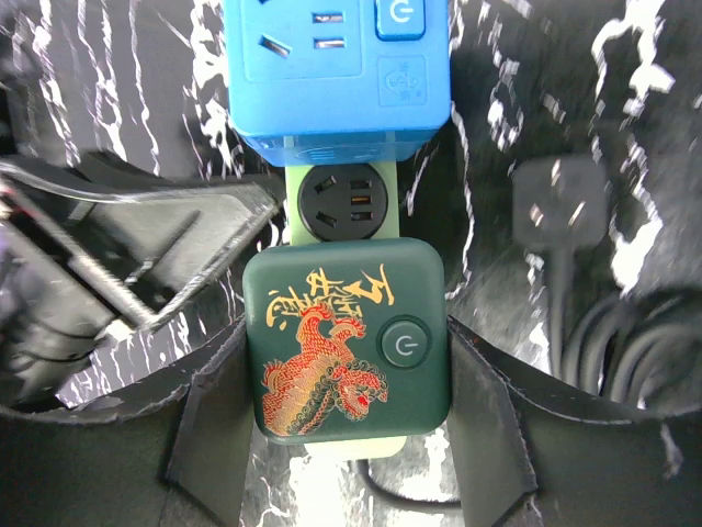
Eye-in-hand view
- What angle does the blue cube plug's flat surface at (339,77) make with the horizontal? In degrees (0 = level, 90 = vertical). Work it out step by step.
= Normal (right, down, forward): [-0.05, 0.14, -0.99]
Up: [-0.46, 0.22, -0.86]
Result: 25 degrees
